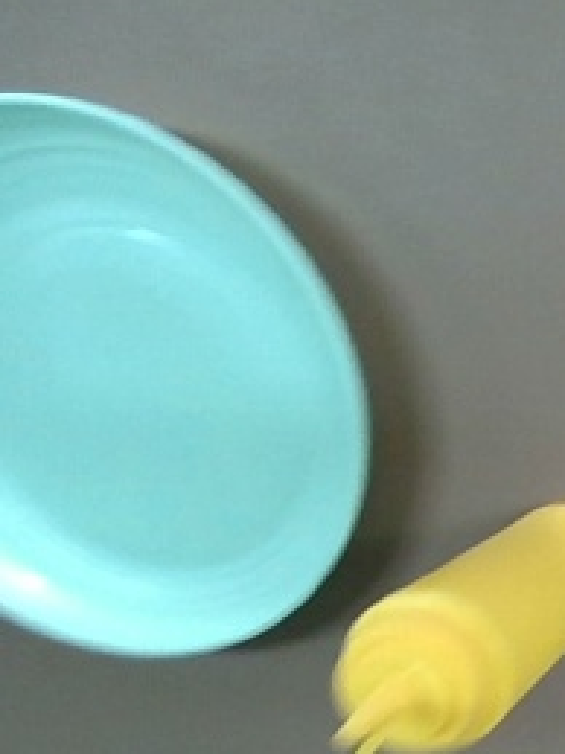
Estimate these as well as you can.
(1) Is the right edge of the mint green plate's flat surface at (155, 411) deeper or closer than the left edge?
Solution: Closer
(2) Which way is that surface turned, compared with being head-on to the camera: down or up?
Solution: Down
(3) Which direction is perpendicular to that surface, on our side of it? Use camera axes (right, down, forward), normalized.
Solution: (-0.53, 0.13, -0.84)
